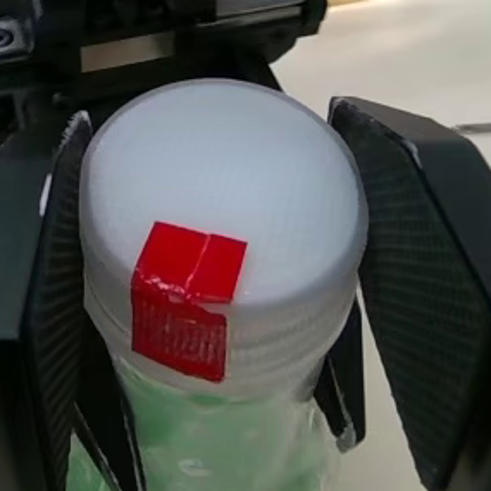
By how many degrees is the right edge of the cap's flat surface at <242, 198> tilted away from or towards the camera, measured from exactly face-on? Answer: away from the camera by 6°
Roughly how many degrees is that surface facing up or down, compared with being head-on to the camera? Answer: up by 40°
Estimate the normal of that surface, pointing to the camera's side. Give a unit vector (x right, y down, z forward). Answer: x=0.09, y=-0.59, z=-0.81
